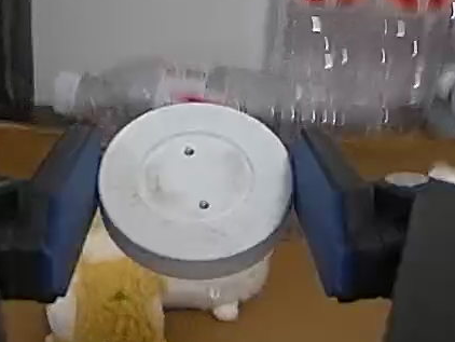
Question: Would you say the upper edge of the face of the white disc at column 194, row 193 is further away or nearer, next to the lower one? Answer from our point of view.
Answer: Further away.

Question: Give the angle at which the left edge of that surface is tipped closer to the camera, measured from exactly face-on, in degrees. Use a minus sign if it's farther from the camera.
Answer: 2

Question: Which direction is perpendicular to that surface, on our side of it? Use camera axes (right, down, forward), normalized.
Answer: (0.07, -0.48, -0.88)

